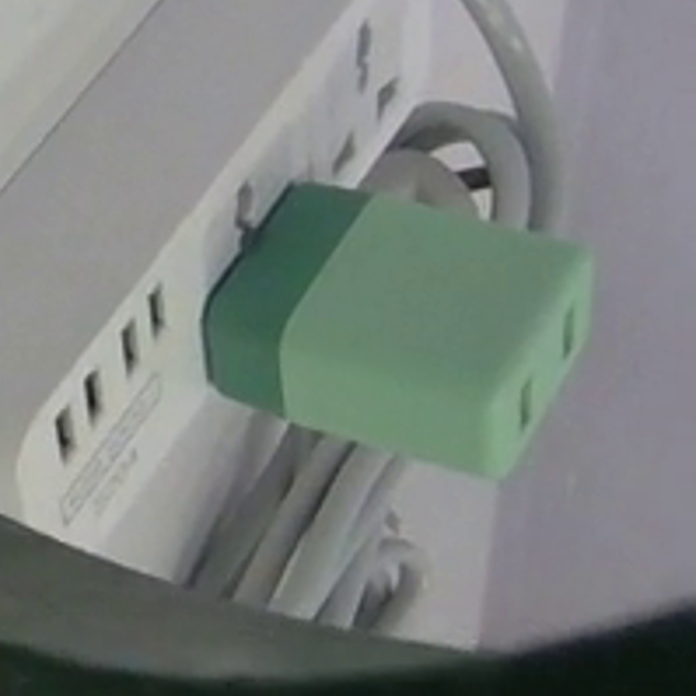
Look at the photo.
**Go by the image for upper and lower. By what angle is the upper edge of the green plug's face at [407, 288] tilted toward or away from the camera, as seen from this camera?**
Away by 42°.

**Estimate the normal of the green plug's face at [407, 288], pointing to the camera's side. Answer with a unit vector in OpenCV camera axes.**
x=0.09, y=-0.63, z=-0.77

